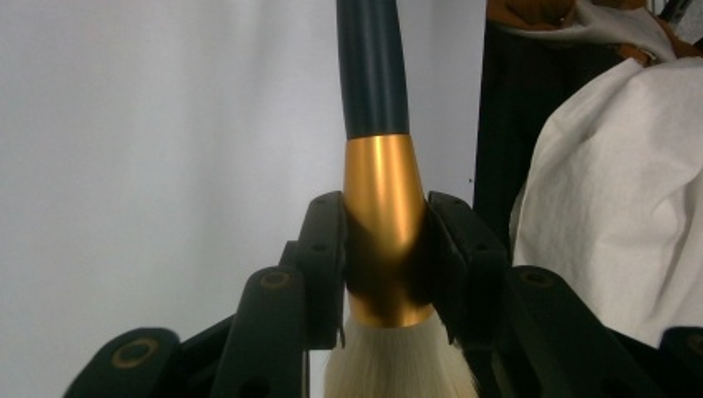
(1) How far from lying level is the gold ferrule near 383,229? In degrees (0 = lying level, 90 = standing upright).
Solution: 8 deg.
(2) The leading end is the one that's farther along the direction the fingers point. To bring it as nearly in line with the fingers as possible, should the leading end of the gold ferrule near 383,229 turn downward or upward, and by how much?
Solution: Turn it downward by 73 deg.
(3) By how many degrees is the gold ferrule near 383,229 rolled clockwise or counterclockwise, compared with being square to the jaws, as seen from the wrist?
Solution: Counterclockwise by 4 deg.
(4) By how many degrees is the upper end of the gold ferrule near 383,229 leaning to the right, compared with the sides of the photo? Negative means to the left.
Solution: -4
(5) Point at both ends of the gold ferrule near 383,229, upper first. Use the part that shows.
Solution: 376,136 and 389,327
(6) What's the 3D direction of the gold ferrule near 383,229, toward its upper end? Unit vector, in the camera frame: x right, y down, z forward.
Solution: (-0.07, -1.00, 0.00)
